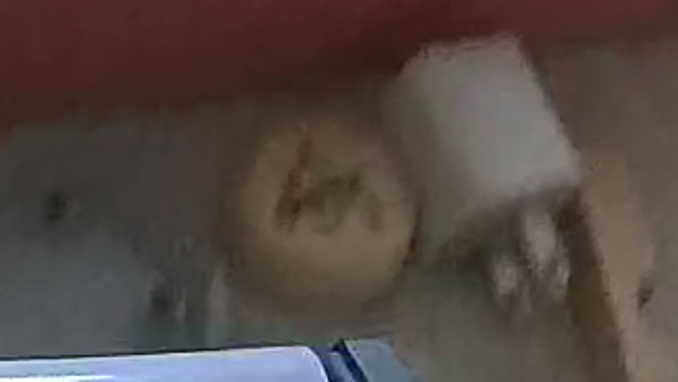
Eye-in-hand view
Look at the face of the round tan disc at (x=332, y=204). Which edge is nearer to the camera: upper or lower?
lower

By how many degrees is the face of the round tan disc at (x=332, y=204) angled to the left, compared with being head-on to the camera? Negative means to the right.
-21

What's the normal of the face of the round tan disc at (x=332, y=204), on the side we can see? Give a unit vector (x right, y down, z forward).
(0.31, -0.51, -0.80)

